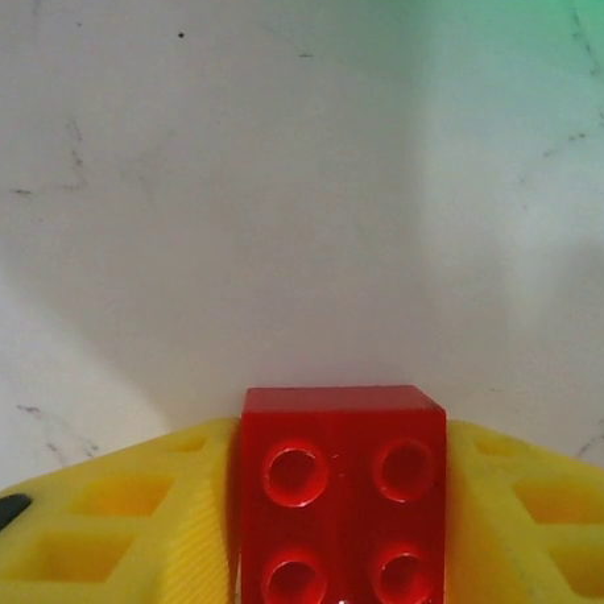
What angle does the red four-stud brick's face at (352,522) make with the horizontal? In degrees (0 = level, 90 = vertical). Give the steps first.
Normal (right, down, forward): [-0.01, 0.03, -1.00]
Up: [0.07, 0.04, -1.00]
Result: 4 degrees

